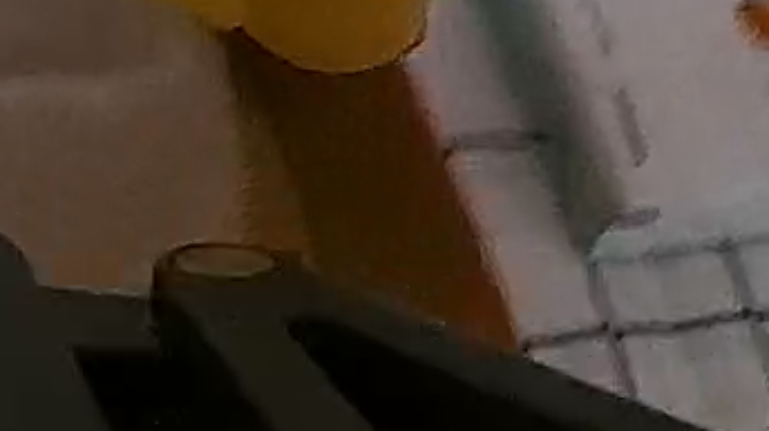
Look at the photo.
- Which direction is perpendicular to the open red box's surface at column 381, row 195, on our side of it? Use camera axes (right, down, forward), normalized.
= [-0.83, 0.09, -0.55]
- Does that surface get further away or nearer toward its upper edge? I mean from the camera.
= Nearer
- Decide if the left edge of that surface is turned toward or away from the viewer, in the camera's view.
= Away
